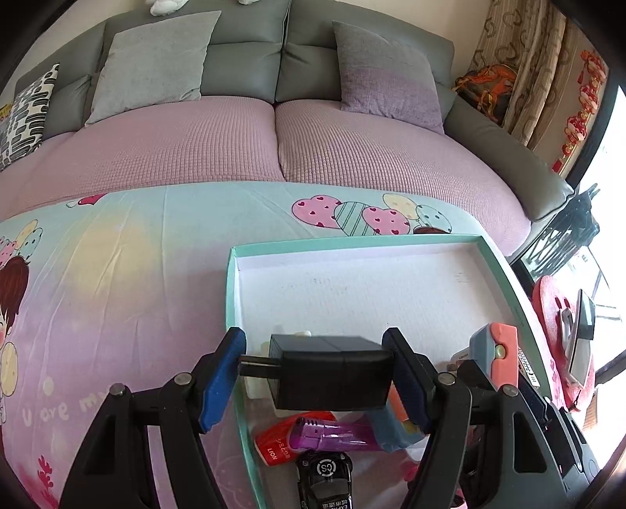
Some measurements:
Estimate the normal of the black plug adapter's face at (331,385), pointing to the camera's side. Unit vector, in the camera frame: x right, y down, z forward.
[0.09, 0.07, -0.99]
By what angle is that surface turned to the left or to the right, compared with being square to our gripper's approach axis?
4° right
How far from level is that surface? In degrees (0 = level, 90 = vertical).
43°
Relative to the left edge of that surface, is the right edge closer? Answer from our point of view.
no
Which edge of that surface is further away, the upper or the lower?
lower
